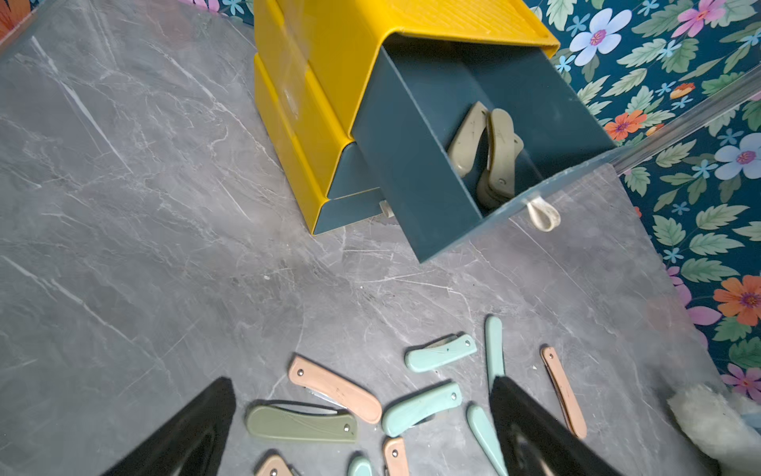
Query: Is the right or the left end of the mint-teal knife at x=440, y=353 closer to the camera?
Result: Left.
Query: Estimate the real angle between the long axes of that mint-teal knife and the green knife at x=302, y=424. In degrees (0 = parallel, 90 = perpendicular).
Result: 22°.
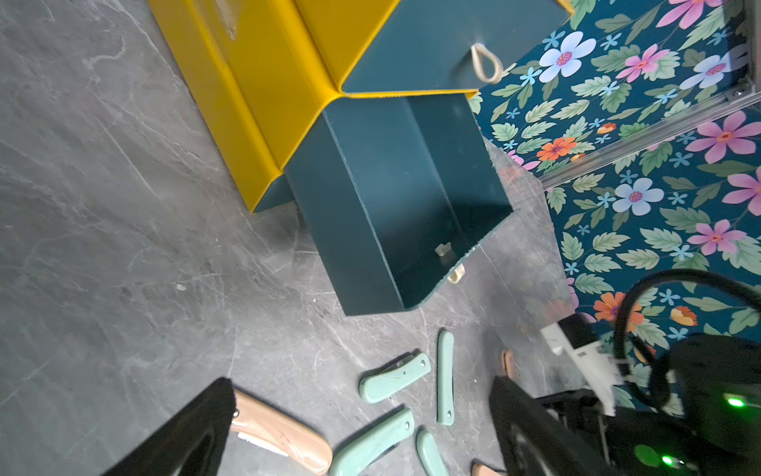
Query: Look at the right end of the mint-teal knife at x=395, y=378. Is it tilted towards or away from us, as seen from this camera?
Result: Away.
